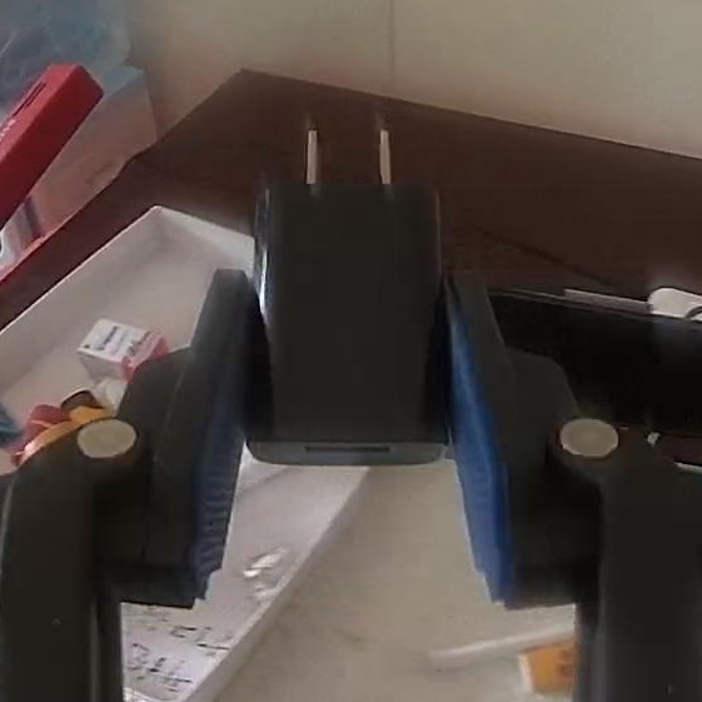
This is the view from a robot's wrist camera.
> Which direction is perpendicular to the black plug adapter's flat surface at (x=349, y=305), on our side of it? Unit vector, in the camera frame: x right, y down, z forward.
(0.05, -0.24, -0.97)
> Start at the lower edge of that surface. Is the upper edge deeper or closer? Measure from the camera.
Deeper.
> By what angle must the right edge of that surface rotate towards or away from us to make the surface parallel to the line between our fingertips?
Turn it 2° towards us.
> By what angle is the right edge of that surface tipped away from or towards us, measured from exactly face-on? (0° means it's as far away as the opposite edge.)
3° away from us.
